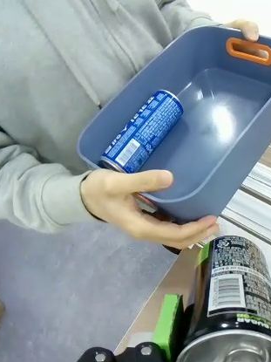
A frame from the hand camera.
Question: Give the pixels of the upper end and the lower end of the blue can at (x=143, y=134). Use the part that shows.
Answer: (x=174, y=95) and (x=113, y=173)

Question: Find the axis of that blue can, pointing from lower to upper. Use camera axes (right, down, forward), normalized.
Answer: x=0.56, y=-0.79, z=0.23

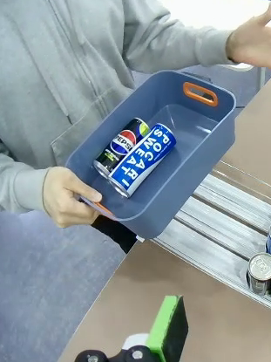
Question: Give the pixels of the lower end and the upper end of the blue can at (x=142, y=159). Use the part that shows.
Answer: (x=115, y=189) and (x=169, y=130)

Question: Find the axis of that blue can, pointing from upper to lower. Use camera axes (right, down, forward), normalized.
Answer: x=-0.65, y=0.71, z=-0.25

